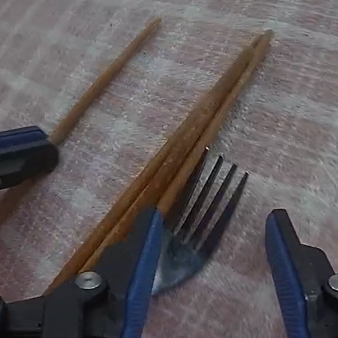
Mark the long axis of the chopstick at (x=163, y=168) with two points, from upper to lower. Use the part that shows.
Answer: (x=276, y=35) and (x=51, y=300)
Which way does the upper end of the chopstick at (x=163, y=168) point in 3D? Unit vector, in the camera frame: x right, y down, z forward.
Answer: [0.65, -0.76, 0.01]
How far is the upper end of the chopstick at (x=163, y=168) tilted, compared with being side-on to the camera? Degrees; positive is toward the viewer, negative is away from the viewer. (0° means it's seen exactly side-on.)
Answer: 0
